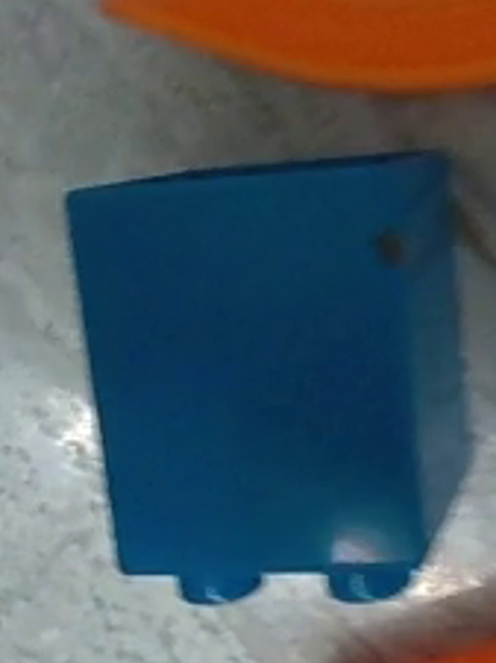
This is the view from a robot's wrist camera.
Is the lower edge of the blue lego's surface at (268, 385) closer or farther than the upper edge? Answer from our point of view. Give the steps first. Normal (right, down, forward): (-0.34, 0.19, -0.92)
Result: farther
